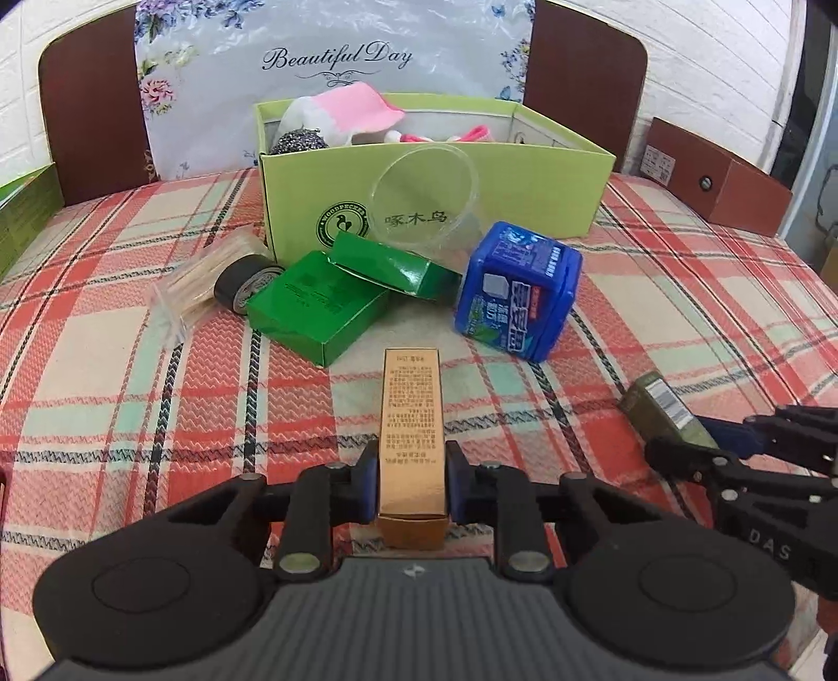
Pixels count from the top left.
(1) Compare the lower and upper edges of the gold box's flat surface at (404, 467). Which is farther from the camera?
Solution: upper
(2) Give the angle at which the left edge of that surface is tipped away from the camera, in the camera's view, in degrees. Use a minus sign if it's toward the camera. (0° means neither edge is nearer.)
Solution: 4
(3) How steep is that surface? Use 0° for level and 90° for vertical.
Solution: 8°
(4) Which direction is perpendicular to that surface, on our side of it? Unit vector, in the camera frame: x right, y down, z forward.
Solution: [-0.03, -0.67, -0.74]
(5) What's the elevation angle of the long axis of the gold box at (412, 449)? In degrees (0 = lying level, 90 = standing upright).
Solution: 1°
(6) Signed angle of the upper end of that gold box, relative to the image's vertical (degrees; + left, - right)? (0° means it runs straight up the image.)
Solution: 0
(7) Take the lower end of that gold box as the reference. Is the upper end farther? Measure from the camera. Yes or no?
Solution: yes
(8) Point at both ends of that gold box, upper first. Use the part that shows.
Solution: (413, 348) and (411, 550)
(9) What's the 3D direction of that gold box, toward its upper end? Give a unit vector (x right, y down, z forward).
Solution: [0.00, -0.73, 0.68]
